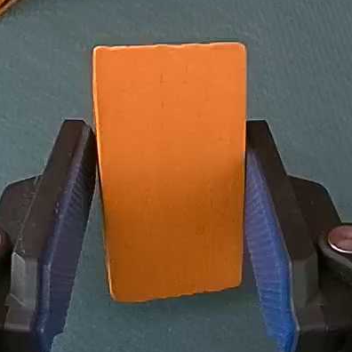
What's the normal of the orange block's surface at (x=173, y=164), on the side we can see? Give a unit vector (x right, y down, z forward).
(0.16, 0.42, -0.89)

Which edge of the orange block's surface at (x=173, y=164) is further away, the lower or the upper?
lower

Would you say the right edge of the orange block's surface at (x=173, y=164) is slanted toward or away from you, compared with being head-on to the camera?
away

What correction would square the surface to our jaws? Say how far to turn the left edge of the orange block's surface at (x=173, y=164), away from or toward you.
turn it away from me by 8°

